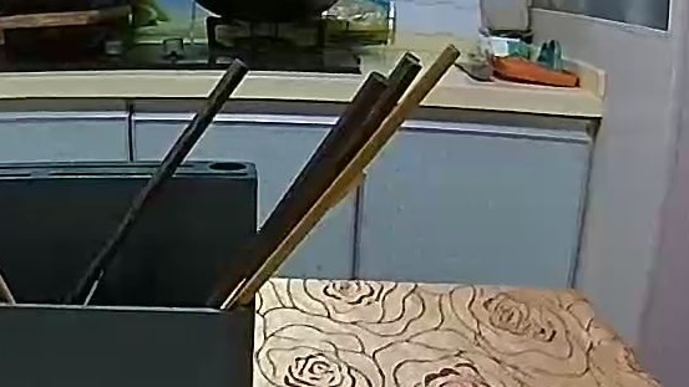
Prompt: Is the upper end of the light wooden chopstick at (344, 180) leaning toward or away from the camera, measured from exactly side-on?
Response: toward

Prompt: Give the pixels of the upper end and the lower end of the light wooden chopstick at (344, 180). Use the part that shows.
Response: (456, 46) and (229, 312)

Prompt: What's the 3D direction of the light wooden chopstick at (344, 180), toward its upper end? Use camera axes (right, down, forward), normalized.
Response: [0.62, -0.71, -0.35]

